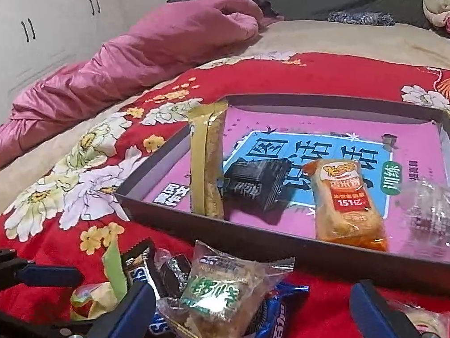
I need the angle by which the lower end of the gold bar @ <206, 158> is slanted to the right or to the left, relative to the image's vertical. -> left by 3 deg
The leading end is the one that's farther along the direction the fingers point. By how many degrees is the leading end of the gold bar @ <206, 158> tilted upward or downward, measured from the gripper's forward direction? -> up by 66 deg
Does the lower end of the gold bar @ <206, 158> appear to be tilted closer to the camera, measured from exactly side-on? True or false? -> true
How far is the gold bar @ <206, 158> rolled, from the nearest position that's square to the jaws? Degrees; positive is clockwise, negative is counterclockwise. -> 0
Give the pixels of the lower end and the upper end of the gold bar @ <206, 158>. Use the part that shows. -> <204, 219> and <209, 99>
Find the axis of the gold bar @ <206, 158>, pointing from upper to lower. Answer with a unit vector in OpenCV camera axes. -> [-0.02, 0.96, -0.29]
